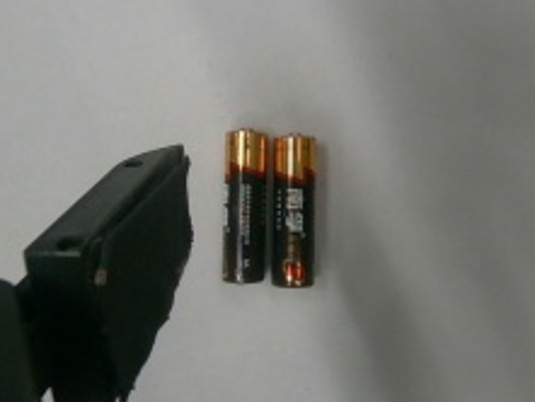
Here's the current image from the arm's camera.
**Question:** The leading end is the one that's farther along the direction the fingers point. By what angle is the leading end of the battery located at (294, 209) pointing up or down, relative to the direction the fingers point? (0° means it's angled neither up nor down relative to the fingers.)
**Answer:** Up by 66 degrees.

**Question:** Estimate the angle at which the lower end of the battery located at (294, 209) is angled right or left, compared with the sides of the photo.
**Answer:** Left by 2 degrees.

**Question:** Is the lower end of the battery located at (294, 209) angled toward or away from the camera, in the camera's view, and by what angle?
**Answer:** 0 degrees.

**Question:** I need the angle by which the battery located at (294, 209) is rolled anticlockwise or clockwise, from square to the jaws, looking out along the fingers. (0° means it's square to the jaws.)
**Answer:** Clockwise by 2 degrees.

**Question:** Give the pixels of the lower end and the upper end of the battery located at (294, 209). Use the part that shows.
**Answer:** (291, 287) and (297, 134)

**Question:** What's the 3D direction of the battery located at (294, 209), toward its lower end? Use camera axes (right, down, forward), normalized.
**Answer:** x=-0.04, y=1.00, z=-0.01

